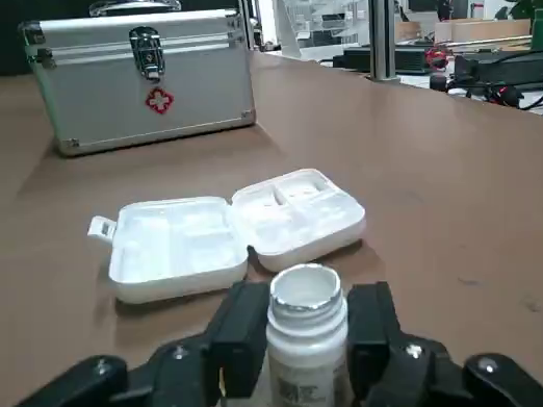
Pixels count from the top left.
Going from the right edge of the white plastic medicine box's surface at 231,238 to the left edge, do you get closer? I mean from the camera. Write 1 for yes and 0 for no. 0
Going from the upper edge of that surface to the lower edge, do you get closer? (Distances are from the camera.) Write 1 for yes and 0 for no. 1
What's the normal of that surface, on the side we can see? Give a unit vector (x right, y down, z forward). x=-0.15, y=-0.90, z=-0.42
